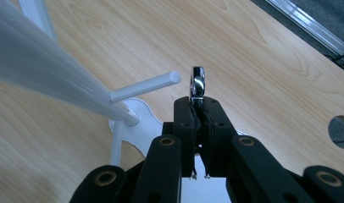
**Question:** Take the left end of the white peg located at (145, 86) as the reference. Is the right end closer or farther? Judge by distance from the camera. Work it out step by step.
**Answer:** Ends: right (179, 75); left (110, 98)
Axis, left to right (right, down, forward): x=0.84, y=-0.21, z=-0.50
Result: closer

